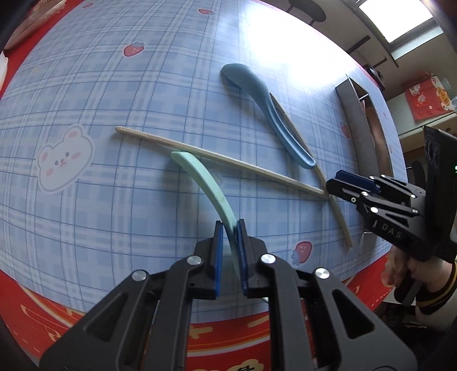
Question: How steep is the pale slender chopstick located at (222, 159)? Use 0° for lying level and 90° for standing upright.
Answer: 0°

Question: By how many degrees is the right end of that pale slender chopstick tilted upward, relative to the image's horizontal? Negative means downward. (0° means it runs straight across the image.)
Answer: -18

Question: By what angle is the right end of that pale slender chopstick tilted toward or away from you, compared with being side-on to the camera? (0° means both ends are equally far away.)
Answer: 20° away from me

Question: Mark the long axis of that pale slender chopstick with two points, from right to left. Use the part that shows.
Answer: (328, 196) and (115, 128)

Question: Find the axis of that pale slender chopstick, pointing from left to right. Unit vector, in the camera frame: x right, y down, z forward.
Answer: x=0.92, y=0.26, z=0.29

